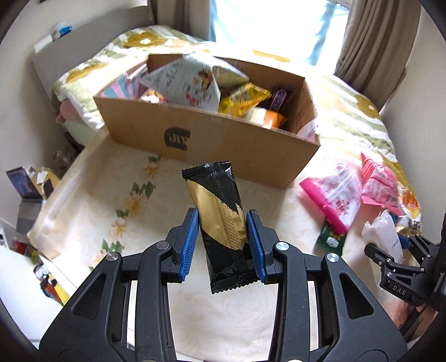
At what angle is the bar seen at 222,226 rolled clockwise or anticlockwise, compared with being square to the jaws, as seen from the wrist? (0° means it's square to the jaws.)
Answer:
Anticlockwise by 15 degrees.
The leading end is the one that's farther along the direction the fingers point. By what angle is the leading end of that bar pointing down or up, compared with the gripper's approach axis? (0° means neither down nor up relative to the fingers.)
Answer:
Up by 49 degrees.
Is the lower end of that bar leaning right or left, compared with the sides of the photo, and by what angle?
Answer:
Right by 12 degrees.
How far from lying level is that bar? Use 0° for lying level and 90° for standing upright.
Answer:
6 degrees.
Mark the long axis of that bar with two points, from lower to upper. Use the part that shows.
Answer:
236,289 and 210,162
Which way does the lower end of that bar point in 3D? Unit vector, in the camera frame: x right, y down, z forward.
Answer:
(0.20, 0.91, -0.36)
